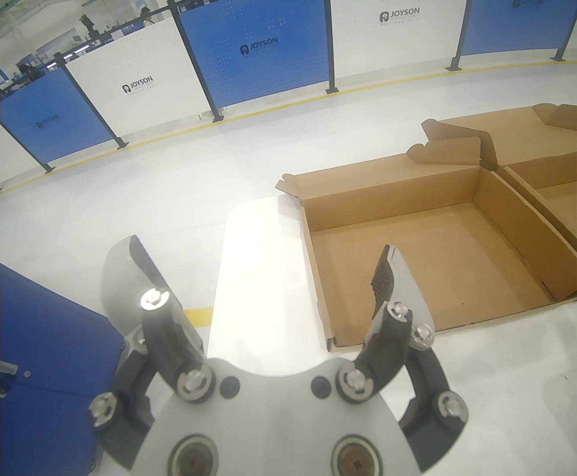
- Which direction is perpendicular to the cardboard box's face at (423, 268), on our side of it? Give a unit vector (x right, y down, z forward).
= (-0.17, -0.63, -0.76)
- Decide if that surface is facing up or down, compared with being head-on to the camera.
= up
